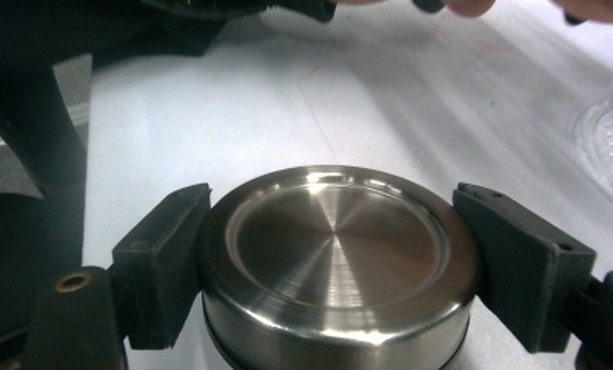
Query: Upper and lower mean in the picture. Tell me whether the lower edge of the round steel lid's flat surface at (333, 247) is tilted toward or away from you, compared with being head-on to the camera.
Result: Toward.
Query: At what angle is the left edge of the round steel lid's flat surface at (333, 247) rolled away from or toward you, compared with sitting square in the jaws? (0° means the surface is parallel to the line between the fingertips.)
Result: 1 degree away.
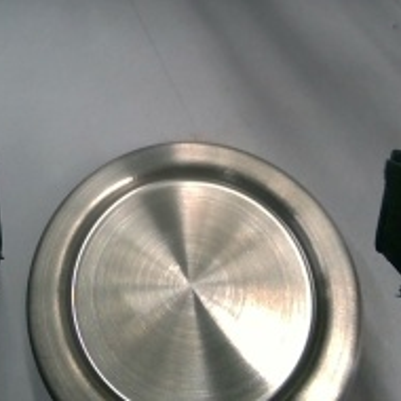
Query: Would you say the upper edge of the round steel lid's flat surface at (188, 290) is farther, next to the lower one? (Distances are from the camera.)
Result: Yes.
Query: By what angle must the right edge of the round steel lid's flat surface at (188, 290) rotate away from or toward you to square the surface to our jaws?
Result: Turn it 3 degrees away from me.
